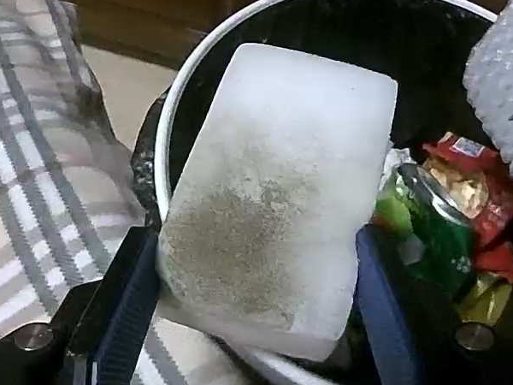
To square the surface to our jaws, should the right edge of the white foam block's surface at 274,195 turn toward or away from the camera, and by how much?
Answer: Turn it 2 deg toward the camera
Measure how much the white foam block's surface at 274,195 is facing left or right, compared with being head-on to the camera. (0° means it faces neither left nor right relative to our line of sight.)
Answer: 5 deg right
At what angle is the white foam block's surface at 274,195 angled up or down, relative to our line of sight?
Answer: 28 deg up
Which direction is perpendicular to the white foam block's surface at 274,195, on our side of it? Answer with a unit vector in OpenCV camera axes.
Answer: (0.05, -0.47, -0.88)
